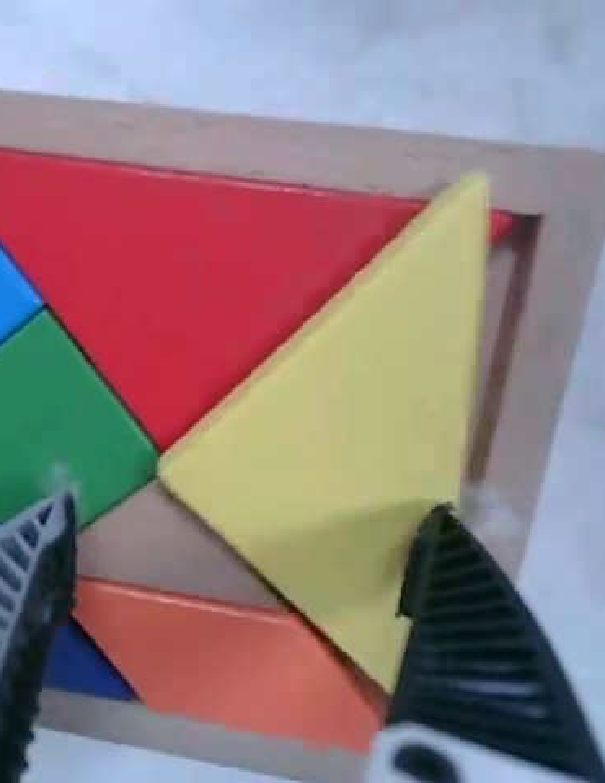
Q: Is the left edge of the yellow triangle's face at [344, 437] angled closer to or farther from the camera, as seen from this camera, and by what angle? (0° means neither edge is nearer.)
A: 15 deg closer
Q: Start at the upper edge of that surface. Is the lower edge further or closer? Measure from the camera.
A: further
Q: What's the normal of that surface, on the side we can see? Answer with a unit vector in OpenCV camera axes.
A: [0.19, 0.29, -0.94]
